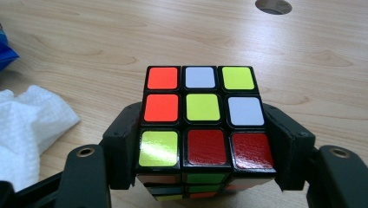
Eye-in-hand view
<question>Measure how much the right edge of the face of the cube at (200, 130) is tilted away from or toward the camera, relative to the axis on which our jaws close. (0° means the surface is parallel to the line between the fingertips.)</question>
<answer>0°.</answer>
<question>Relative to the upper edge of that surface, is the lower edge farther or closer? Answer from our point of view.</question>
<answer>Closer.</answer>
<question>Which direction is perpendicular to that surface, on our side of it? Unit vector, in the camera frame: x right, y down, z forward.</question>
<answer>x=0.01, y=-0.57, z=-0.82</answer>
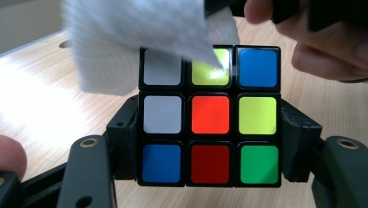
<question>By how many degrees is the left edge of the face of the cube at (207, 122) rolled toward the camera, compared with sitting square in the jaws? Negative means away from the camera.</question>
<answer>-2</answer>
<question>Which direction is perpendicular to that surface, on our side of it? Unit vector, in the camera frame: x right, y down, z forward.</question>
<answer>x=-0.04, y=-0.08, z=-1.00</answer>
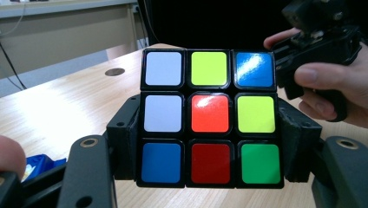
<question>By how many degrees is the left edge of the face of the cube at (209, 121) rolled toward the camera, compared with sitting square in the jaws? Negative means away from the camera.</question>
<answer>-1</answer>
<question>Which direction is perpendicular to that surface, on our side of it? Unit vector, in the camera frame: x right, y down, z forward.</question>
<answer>x=-0.02, y=-0.19, z=-0.98</answer>
